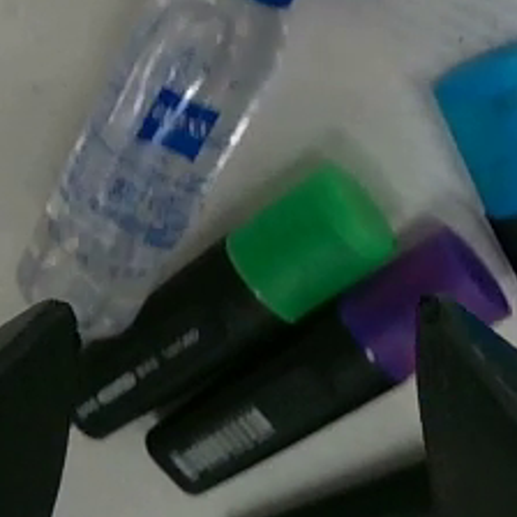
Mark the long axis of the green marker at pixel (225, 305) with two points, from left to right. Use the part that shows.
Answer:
(71, 415) and (372, 199)
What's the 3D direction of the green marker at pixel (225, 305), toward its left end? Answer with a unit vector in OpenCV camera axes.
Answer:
[-0.71, 0.52, 0.46]
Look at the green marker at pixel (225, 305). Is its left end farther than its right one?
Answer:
yes
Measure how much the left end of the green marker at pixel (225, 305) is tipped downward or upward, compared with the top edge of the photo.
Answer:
down by 36°
